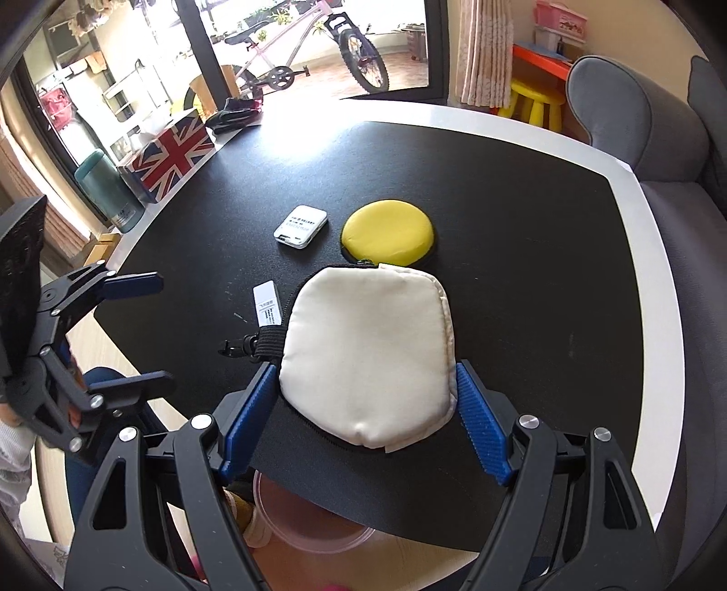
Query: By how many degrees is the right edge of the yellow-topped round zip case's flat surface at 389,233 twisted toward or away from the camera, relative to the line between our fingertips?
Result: 10° toward
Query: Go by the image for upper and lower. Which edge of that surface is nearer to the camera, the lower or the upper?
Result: lower
